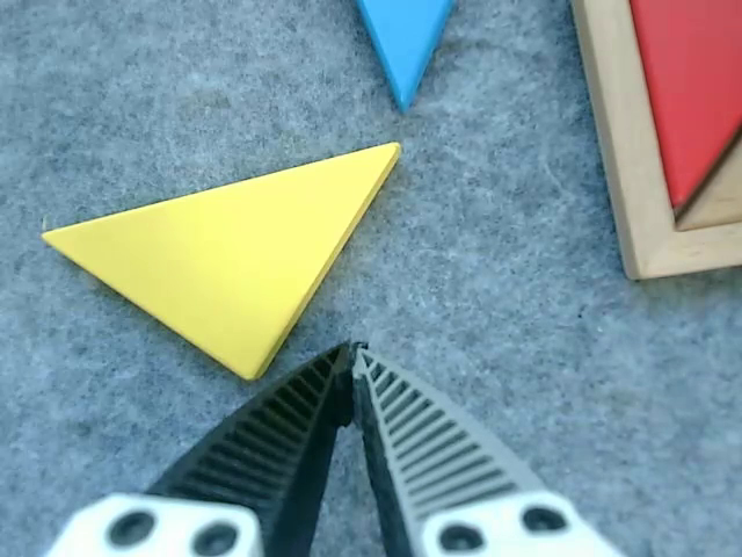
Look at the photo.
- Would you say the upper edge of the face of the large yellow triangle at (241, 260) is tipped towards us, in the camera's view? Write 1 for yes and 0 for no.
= 0
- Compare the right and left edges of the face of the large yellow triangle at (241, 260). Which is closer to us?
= the right edge
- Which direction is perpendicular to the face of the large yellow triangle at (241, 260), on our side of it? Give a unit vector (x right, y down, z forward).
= (-0.13, -0.10, -0.99)
